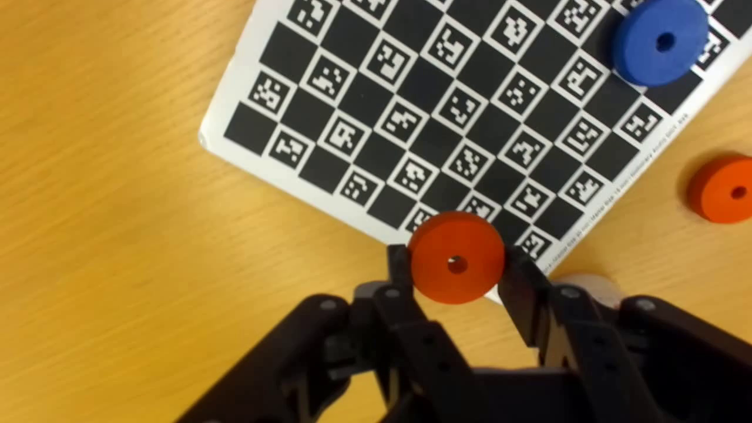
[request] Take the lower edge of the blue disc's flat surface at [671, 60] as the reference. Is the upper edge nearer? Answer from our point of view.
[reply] Yes
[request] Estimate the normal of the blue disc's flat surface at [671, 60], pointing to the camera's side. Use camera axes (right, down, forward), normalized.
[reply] (0.02, 0.41, -0.91)
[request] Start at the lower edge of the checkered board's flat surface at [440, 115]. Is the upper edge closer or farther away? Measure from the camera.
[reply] Closer
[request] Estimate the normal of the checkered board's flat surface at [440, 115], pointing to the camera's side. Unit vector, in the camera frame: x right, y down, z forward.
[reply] (0.01, 0.42, -0.91)
